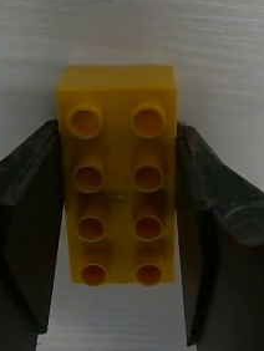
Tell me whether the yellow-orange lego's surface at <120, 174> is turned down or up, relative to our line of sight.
down
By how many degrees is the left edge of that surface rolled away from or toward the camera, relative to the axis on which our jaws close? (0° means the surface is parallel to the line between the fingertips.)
0 deg
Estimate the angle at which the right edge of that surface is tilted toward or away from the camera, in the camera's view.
3 deg toward
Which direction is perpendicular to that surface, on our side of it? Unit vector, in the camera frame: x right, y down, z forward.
(-0.03, 0.48, -0.88)
